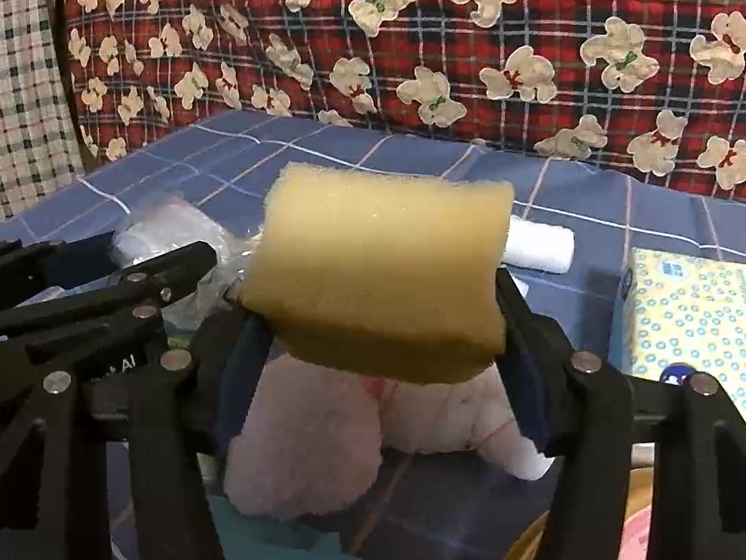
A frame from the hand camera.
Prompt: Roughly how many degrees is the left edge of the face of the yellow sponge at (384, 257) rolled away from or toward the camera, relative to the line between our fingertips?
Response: 5° away

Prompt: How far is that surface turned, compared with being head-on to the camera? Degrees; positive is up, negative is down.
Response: 21

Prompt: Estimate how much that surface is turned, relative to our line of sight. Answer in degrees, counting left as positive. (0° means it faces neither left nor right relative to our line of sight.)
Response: 4

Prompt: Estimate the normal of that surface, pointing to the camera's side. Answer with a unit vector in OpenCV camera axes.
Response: (-0.09, -0.30, -0.95)

